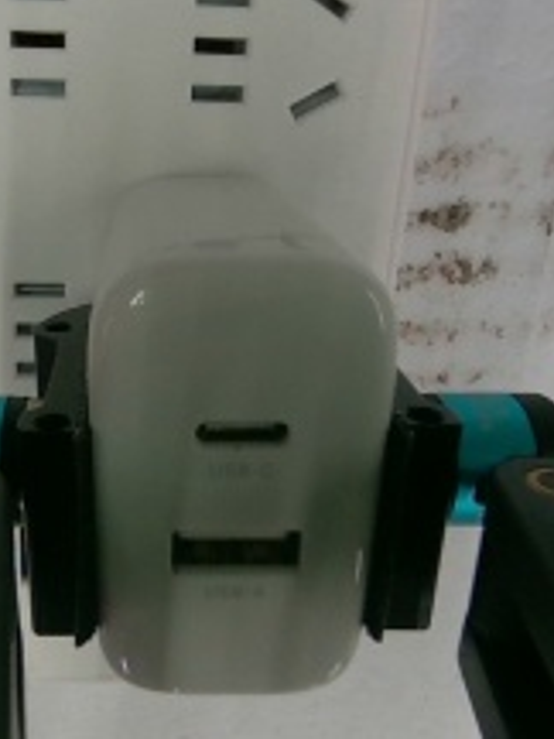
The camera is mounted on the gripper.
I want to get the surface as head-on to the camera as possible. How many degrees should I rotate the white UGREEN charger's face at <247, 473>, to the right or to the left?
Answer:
turn it 11° to the left
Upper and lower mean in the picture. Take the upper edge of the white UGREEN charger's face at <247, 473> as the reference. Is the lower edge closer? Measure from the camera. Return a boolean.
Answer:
false
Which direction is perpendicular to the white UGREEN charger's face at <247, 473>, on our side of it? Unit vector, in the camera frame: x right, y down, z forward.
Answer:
[0.20, 0.36, -0.91]
